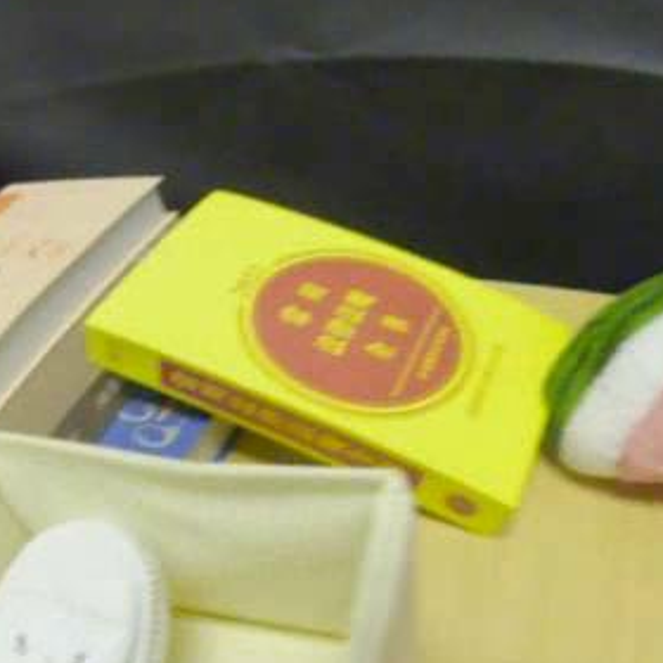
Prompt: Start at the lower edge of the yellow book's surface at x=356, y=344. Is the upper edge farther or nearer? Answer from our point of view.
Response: farther

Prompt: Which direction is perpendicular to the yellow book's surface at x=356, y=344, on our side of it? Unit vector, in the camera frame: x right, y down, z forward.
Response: [0.19, -0.67, -0.72]

